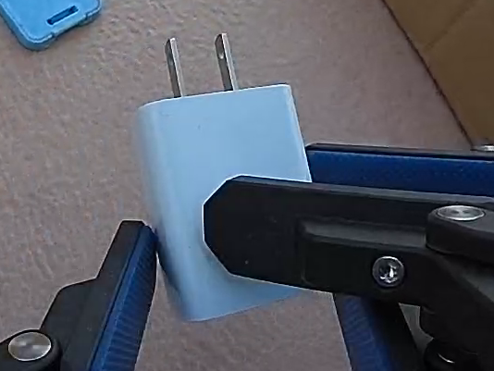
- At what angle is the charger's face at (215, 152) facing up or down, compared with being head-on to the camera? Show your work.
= Normal (right, down, forward): [0.24, -0.15, -0.96]
Result: up by 12 degrees
